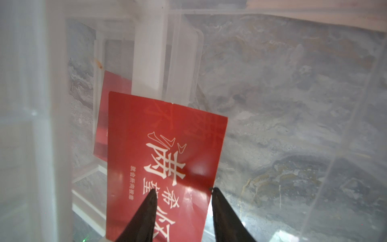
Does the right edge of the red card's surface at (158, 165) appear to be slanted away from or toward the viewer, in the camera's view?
toward the viewer
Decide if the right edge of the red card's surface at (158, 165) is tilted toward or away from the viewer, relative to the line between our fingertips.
toward the viewer
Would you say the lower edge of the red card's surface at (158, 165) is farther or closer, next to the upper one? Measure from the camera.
farther
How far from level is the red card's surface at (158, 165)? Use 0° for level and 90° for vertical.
5 degrees
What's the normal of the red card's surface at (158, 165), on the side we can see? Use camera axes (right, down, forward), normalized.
[-0.26, 0.16, -0.95]
